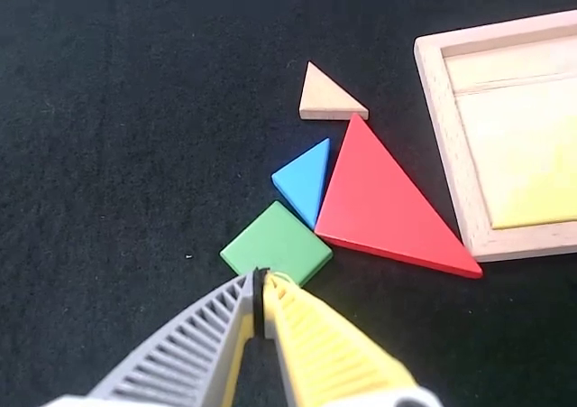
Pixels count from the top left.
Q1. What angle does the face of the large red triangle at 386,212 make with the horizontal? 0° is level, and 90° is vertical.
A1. 2 deg.

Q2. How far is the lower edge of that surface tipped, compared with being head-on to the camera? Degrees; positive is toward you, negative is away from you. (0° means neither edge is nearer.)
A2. 26

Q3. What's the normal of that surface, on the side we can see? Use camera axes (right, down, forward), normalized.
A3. (-0.19, -0.45, -0.87)

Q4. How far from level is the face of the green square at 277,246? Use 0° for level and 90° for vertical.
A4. 3 deg.

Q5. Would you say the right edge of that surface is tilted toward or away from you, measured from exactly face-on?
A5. Toward me.

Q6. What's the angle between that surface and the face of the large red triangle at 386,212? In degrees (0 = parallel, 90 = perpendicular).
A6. 4 deg.

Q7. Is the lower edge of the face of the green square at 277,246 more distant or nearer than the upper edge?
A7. Nearer.

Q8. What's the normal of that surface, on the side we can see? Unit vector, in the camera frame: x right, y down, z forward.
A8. (-0.16, -0.40, -0.90)

